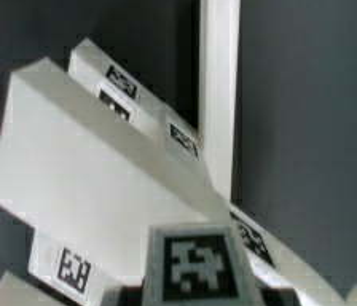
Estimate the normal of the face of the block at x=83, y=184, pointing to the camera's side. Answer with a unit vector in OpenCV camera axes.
x=0.09, y=0.31, z=-0.95

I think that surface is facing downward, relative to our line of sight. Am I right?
Yes.

